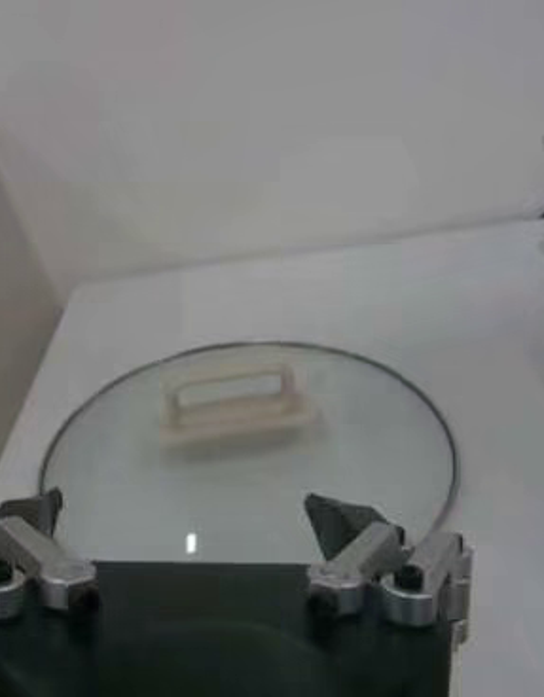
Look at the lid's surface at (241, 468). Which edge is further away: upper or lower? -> upper
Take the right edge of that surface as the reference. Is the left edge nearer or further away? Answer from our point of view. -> further away
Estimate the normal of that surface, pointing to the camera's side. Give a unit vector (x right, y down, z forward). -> (-0.08, -0.85, -0.52)
